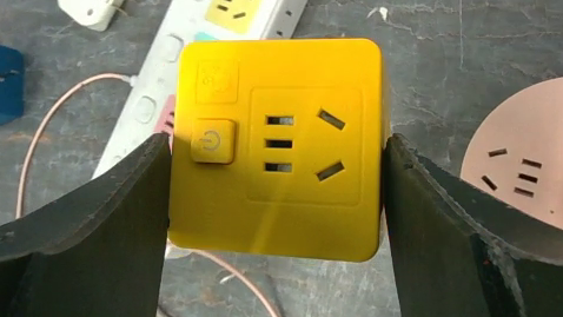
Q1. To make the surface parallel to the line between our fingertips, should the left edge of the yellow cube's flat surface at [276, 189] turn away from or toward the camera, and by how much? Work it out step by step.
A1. Normal (right, down, forward): (-0.15, -0.01, -0.99)
Line between the fingertips: (1.00, 0.00, -0.01)
Result: turn it 8 degrees toward the camera

